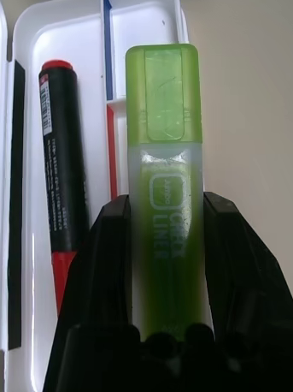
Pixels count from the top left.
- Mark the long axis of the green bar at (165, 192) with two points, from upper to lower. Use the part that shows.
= (161, 44) and (168, 339)
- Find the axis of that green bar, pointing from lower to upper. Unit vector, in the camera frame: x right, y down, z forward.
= (-0.02, -1.00, 0.01)
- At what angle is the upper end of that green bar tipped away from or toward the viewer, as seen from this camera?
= 1 degree away
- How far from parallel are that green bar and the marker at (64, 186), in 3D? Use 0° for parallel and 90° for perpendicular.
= 13 degrees
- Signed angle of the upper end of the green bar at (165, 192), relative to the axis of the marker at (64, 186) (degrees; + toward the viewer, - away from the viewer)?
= 12
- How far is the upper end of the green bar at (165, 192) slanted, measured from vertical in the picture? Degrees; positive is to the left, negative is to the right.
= 1
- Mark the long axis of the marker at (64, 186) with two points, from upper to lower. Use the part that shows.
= (62, 60) and (66, 310)
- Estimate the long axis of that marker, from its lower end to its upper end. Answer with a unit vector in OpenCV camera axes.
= (-0.07, -0.97, 0.23)
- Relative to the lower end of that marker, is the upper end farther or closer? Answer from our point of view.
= farther
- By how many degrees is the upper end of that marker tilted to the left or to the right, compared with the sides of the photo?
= 1 degree left
